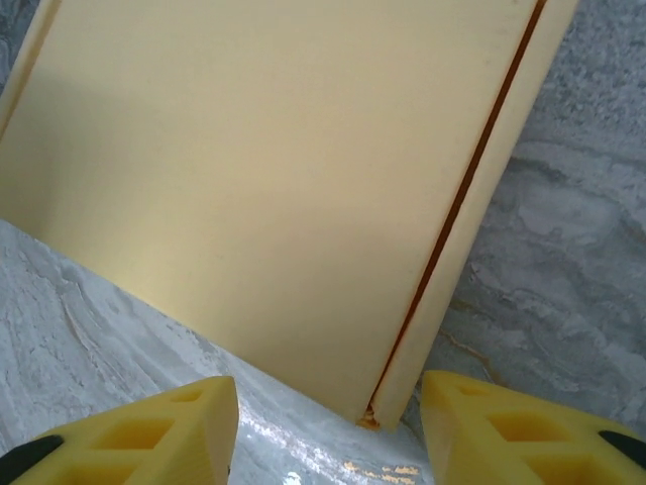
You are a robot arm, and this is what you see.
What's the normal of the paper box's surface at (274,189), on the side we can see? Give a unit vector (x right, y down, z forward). (-0.31, -0.10, -0.94)
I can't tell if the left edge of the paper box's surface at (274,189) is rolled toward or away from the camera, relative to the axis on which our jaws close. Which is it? away from the camera
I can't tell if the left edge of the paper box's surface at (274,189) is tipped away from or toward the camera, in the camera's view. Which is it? away from the camera
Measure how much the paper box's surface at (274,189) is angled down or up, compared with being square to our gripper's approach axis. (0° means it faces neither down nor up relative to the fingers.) 32 degrees up
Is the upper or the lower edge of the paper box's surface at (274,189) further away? the upper edge
